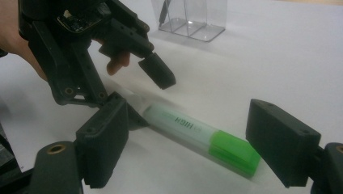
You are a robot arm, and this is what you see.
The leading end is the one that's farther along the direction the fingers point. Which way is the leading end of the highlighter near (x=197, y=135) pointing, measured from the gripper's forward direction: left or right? Left.
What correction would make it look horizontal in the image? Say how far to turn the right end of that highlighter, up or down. Turn it 28° up.
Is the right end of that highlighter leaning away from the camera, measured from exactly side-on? Nope.
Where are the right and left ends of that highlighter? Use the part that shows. (x=257, y=167) and (x=145, y=108)
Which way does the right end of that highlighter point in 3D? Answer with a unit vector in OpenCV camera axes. [0.79, 0.35, -0.50]
